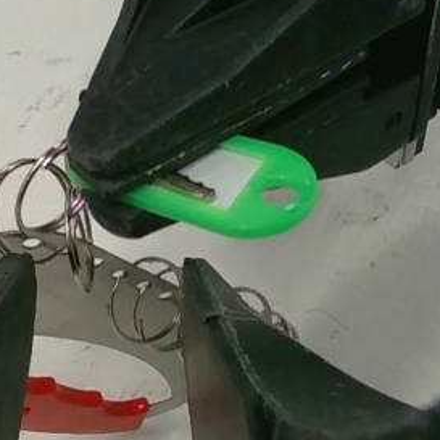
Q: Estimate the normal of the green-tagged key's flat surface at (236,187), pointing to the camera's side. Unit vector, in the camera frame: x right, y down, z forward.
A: (-0.11, -0.64, -0.76)
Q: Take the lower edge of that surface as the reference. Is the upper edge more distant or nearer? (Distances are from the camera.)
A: More distant
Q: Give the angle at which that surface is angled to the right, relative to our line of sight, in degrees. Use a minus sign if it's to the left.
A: -7
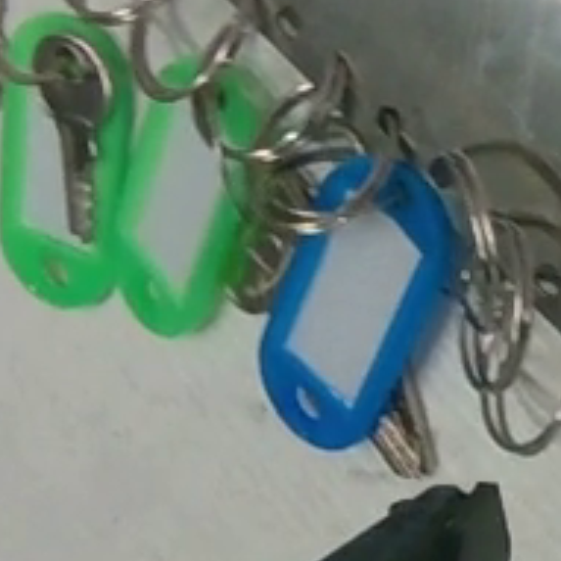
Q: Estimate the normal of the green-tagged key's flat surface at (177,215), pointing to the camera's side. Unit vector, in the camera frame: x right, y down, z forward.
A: (-0.69, 0.23, -0.68)
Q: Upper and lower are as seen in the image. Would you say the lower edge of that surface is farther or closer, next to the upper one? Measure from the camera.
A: Farther
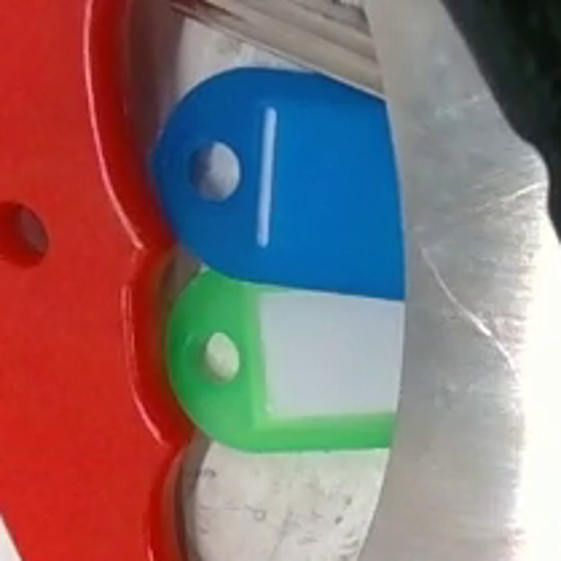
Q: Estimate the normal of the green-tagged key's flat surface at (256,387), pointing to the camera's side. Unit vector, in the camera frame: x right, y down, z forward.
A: (-0.34, 0.09, -0.94)
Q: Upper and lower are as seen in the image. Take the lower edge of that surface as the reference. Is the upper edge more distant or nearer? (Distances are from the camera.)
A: Nearer
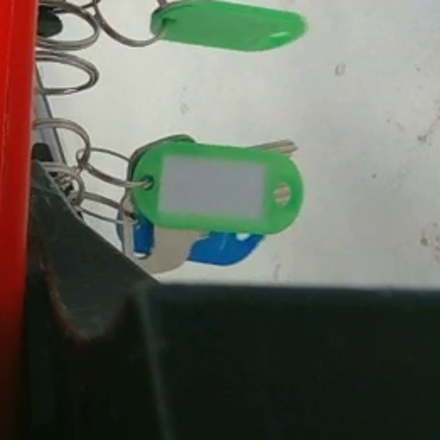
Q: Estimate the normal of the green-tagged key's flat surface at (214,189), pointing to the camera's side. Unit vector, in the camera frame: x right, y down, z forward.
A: (0.33, 0.05, -0.94)
